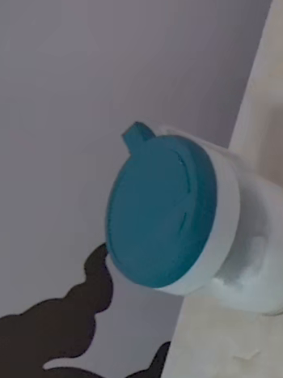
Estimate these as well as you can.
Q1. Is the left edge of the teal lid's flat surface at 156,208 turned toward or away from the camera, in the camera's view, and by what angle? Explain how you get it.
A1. Normal (right, down, forward): [-0.85, -0.29, -0.44]
Result: 62 degrees away from the camera

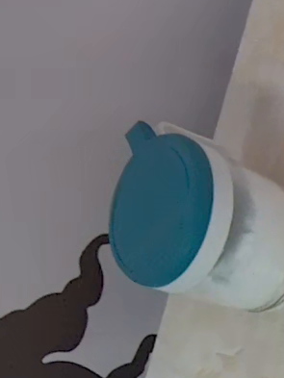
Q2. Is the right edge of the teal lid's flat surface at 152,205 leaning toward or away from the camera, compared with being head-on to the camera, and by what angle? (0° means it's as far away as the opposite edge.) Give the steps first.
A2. Normal (right, down, forward): [-0.83, -0.27, -0.49]
Result: 59 degrees toward the camera

